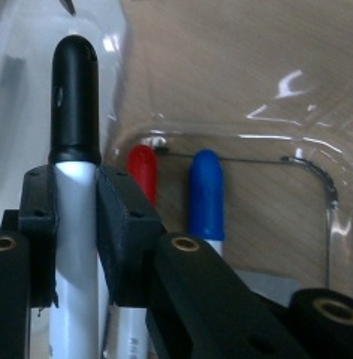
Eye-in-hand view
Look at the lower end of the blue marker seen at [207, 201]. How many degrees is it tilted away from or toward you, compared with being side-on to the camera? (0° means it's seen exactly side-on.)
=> toward by 11°
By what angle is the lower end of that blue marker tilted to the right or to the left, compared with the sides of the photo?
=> right by 4°
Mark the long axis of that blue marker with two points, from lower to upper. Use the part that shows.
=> [210, 254] and [203, 150]
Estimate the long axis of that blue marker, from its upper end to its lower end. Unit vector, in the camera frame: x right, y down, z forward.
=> x=0.04, y=0.97, z=-0.26
